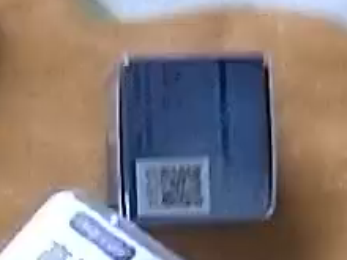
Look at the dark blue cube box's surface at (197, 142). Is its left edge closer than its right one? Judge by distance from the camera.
yes
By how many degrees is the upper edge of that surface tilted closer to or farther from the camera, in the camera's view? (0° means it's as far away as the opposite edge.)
farther by 4 deg
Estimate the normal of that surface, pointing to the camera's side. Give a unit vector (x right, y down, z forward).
[0.15, -0.08, -0.99]
